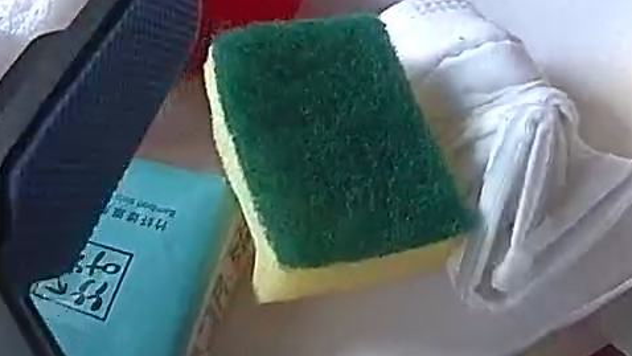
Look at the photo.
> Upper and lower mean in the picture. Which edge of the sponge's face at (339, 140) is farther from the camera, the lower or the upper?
the upper edge
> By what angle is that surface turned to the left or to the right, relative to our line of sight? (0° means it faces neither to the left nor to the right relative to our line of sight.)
to the right by 8°
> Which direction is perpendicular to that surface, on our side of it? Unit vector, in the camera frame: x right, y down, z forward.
[0.10, -0.42, -0.90]
